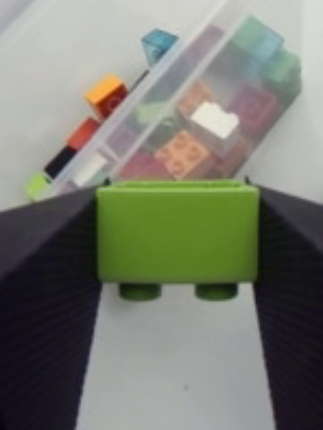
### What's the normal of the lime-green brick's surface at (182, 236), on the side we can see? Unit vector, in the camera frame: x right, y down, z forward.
(-0.06, 0.13, -0.99)

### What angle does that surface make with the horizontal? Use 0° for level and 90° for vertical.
36°

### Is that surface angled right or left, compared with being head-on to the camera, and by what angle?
Left by 1°

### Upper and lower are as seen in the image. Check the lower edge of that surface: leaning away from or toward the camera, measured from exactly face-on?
Away

